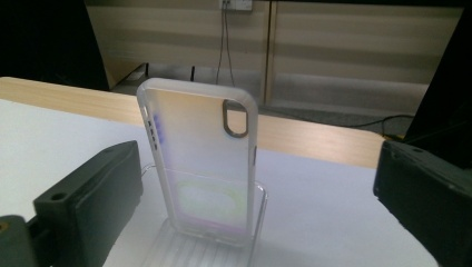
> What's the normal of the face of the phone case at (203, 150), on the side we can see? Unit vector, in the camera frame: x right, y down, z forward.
(-0.22, 0.60, -0.77)
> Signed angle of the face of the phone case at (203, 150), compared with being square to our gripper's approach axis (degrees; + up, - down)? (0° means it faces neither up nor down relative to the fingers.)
-20
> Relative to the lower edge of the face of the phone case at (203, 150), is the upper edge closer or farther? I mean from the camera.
closer
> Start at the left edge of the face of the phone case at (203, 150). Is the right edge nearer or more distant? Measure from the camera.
nearer
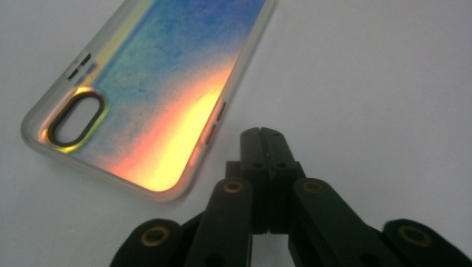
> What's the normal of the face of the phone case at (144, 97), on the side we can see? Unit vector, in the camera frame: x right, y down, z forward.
(0.08, -0.33, -0.94)
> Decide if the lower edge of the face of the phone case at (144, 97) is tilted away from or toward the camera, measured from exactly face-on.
toward
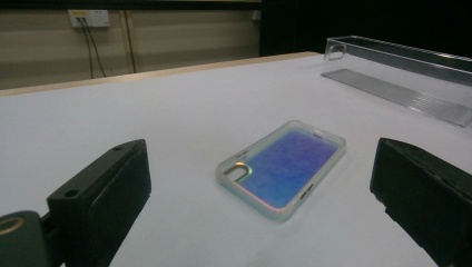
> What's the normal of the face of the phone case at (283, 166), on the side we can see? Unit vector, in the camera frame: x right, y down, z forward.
(0.06, -0.84, -0.54)
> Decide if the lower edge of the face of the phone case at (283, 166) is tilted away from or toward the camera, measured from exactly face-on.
toward
